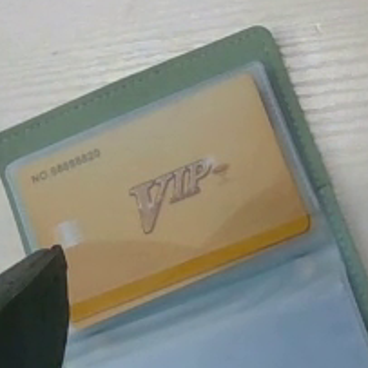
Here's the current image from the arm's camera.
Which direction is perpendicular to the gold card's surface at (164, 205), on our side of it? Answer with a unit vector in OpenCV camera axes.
[-0.24, -0.13, -0.96]
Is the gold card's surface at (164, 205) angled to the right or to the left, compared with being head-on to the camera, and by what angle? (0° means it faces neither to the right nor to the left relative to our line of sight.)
to the left by 16 degrees
